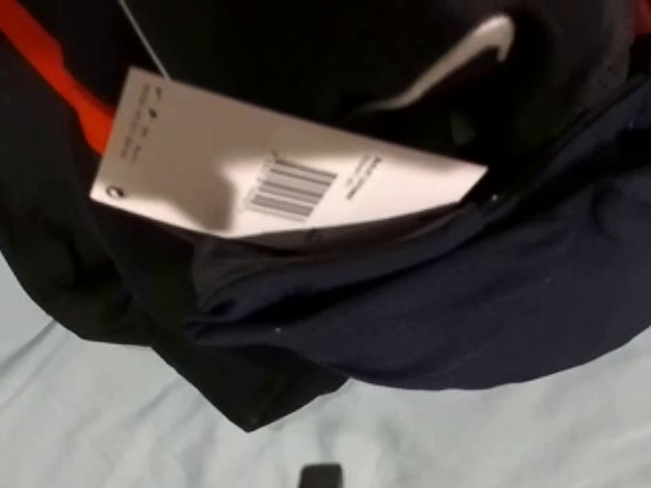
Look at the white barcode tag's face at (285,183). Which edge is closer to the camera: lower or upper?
Upper
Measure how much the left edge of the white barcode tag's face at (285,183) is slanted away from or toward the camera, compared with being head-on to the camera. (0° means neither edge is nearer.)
5 deg toward
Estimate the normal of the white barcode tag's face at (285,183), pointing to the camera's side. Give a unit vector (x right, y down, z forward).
[0.07, 0.84, -0.54]
